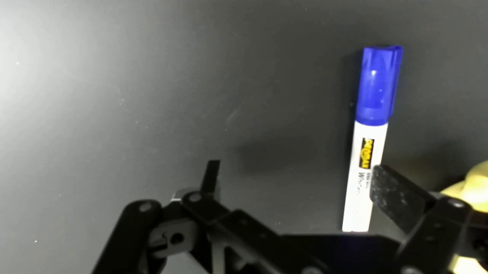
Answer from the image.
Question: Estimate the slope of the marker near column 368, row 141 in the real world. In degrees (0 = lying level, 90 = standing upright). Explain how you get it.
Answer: Ends: upper column 386, row 45; lower column 350, row 233
Axis, lower to upper (right, down, forward): [-0.05, -0.87, -0.48]
Up: [-0.02, 0.46, -0.89]
Result: 2 degrees

